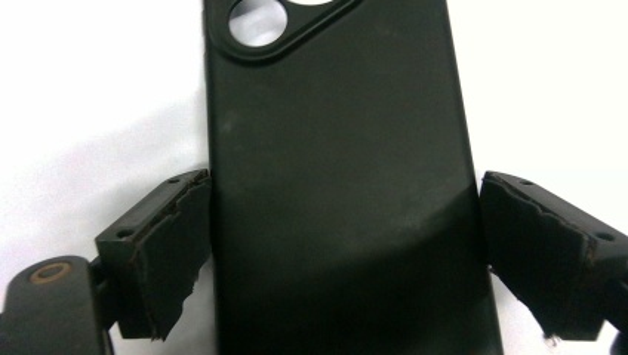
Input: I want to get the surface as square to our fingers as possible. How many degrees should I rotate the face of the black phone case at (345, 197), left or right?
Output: Turn it right by 1°
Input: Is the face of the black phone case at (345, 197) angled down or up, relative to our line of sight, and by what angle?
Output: Up by 1°
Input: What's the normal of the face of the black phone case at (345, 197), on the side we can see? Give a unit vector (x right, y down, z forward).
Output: x=-0.02, y=-0.09, z=-1.00
